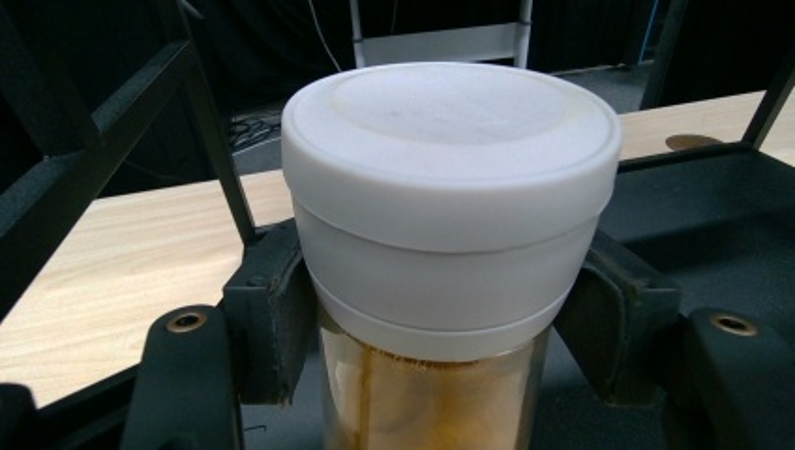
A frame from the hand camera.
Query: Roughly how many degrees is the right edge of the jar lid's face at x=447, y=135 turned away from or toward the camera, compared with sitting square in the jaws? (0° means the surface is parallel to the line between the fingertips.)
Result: 0 degrees.
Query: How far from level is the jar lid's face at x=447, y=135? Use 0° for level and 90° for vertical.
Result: 7 degrees.
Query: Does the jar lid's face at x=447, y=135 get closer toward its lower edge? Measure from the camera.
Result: Yes.
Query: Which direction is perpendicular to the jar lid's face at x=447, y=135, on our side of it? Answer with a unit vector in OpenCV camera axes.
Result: (0.00, -0.78, -0.63)
